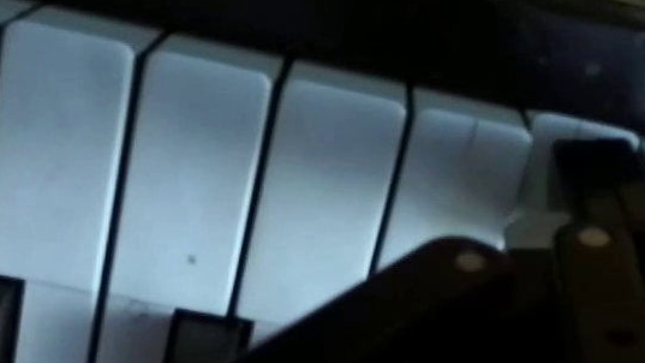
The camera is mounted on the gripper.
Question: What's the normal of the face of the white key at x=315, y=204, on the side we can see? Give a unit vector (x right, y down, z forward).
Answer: x=-0.05, y=0.35, z=-0.93

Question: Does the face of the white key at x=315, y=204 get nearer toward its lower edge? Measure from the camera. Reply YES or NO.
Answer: NO

